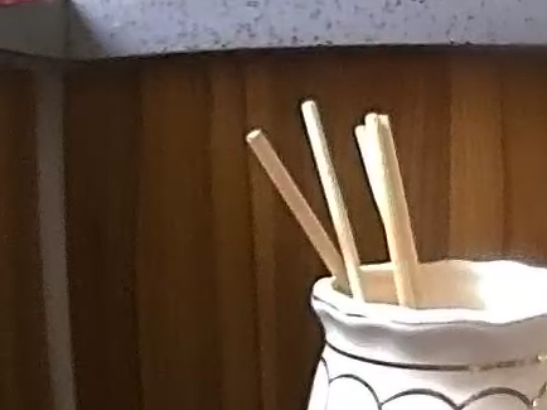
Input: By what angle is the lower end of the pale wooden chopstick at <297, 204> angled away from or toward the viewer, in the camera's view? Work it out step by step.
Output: Ends: lower <343, 277>; upper <251, 131>
Axis, upper to lower (right, down, forward): (0.53, 0.84, 0.08)
Result: Away by 5 deg.
